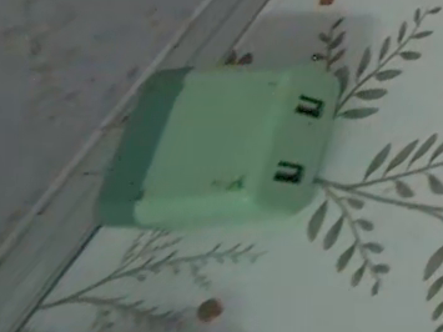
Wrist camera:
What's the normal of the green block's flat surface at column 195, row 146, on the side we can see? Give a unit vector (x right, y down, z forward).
[-0.56, -0.21, -0.80]
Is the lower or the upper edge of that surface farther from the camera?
Upper
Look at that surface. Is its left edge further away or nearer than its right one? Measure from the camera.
Further away
